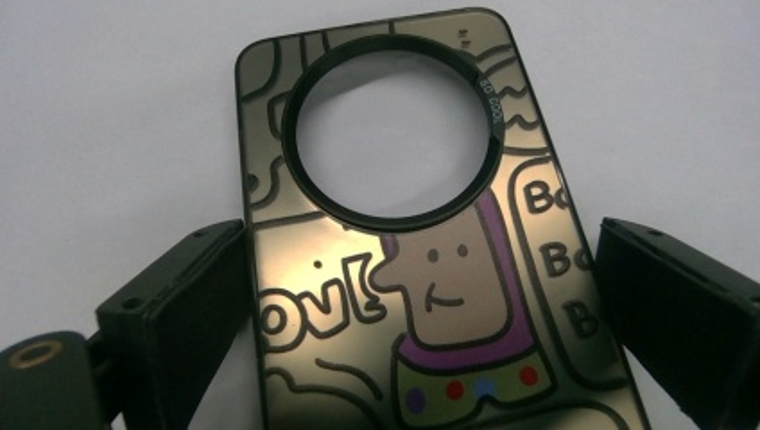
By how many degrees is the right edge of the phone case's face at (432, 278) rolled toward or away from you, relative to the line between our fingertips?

2 deg toward me

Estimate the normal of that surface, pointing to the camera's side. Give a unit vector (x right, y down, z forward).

(-0.03, -0.28, -0.96)

